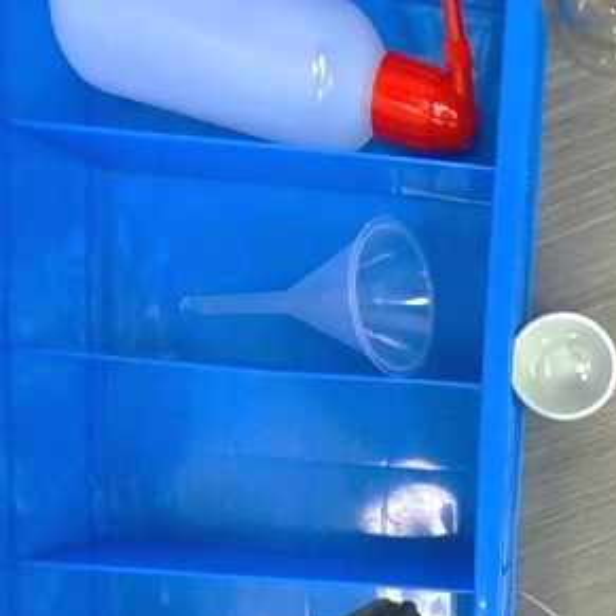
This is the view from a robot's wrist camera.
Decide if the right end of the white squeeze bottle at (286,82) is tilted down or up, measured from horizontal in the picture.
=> Down
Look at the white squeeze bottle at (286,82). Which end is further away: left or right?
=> The left end
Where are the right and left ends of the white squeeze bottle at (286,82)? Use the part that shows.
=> (475,107) and (56,48)
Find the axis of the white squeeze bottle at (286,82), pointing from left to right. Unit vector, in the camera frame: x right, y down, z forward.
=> (0.96, 0.06, -0.27)
